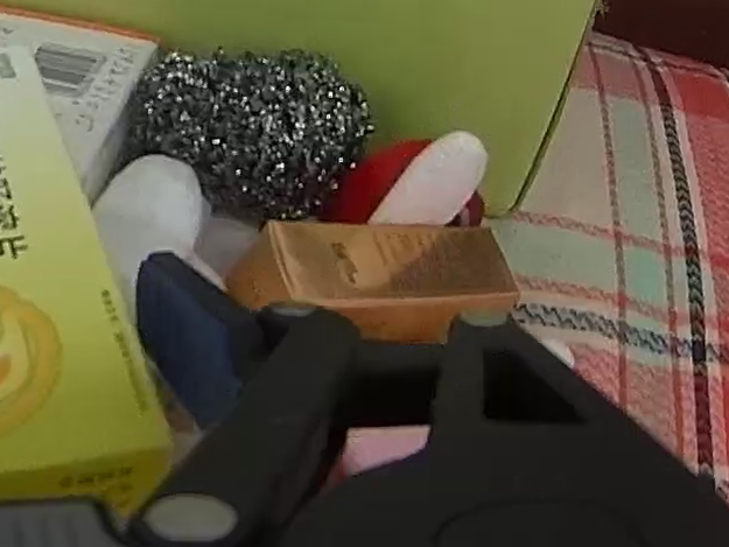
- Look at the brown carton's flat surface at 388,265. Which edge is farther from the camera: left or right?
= The right edge
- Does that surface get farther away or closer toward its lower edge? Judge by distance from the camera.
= Closer
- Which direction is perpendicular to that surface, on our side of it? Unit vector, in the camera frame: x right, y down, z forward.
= x=0.52, y=-0.54, z=-0.66
